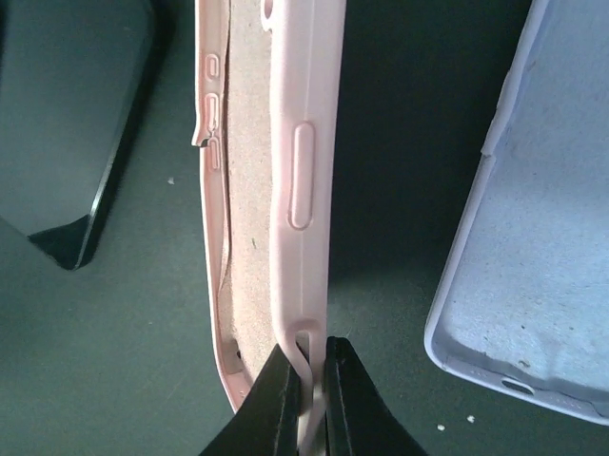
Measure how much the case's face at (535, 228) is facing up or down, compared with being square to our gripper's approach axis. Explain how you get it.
Normal (right, down, forward): [-0.32, 0.30, -0.90]
Fingers: [0.01, -0.43, 0.90]
Result: 7° up

